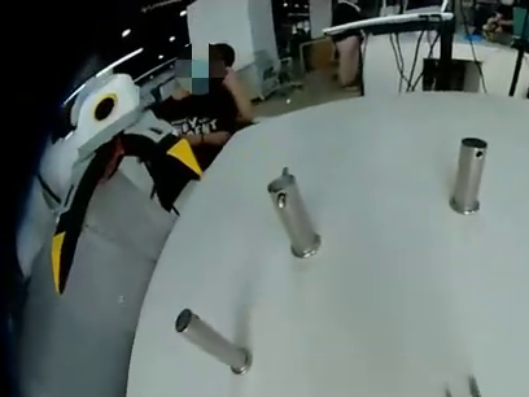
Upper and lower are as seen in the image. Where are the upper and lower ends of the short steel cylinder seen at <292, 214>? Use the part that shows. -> <276, 172> and <310, 256>
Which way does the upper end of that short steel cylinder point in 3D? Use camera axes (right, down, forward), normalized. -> (-0.39, -0.77, -0.50)
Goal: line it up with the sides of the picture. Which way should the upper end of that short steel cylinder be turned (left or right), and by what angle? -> turn it 22° right
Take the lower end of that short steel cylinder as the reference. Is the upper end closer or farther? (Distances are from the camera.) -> closer
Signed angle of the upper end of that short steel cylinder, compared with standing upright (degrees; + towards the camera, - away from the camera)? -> 1
